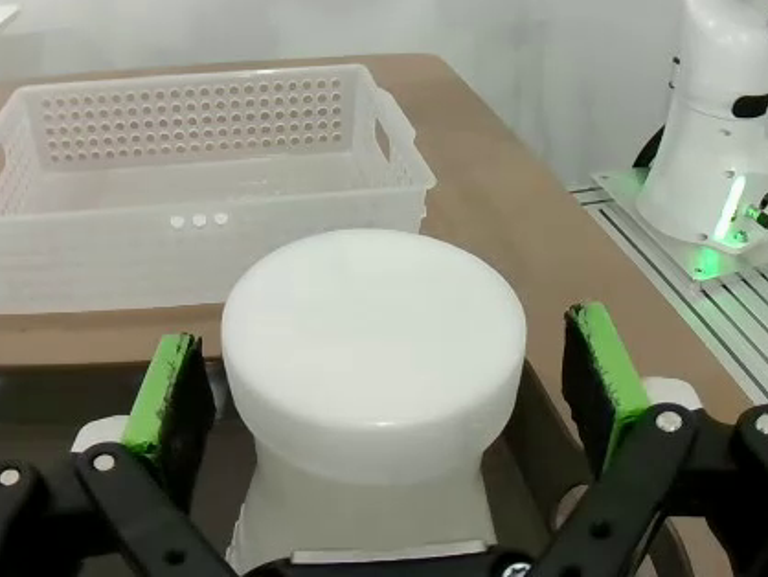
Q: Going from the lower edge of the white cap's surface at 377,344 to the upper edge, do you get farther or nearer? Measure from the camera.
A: Farther
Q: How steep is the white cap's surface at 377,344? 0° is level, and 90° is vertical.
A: 6°
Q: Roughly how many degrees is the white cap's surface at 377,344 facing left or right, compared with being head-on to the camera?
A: 5° left
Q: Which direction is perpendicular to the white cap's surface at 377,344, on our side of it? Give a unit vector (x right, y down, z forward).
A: [-0.06, -0.77, -0.63]
